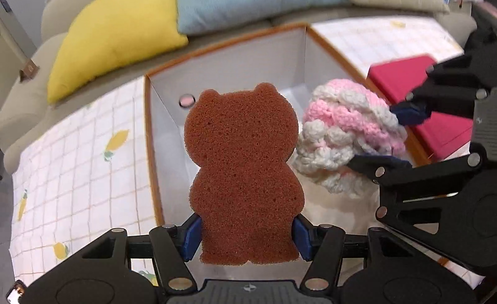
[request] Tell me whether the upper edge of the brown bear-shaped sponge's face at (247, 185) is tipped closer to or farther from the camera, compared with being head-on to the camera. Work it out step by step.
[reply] Normal (right, down, forward): x=0.00, y=0.10, z=-0.99
Result: closer
